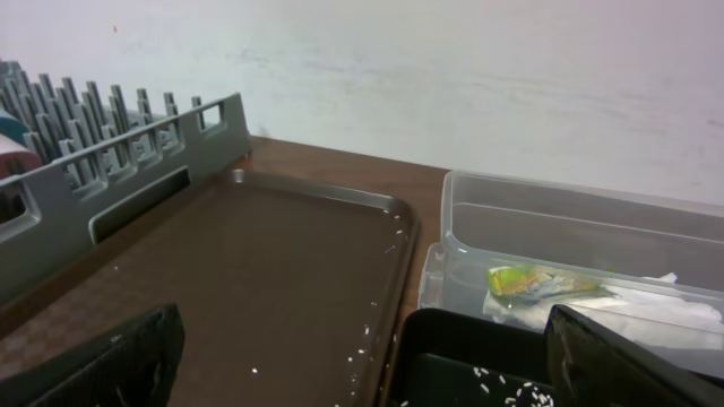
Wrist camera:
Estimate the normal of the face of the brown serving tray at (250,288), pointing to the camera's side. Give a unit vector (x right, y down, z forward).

[0.06, -0.86, -0.50]

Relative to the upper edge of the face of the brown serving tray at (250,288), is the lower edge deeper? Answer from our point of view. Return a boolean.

False

